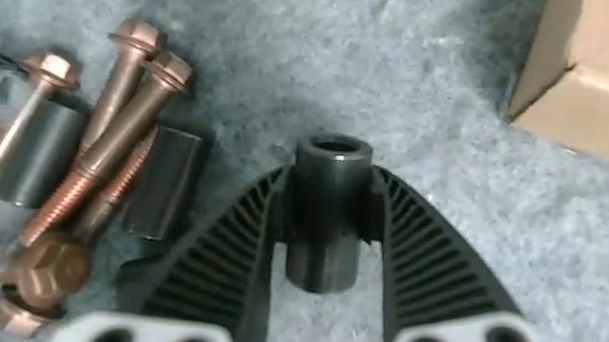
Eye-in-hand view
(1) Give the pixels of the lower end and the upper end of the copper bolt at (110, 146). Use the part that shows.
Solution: (27, 246) and (183, 61)
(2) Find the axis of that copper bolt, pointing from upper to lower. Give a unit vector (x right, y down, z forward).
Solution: (-0.58, 0.81, -0.06)
